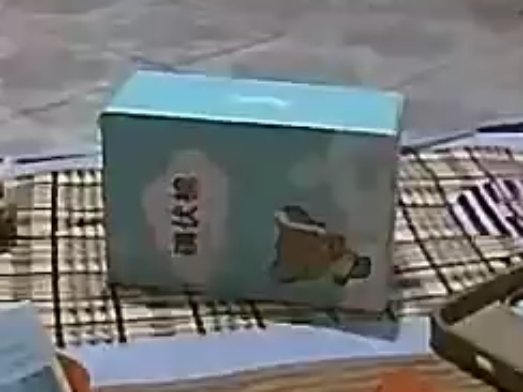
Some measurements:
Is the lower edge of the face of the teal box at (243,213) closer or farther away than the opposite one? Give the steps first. Normal (right, down, forward): [-0.17, 0.34, -0.93]
Result: farther away
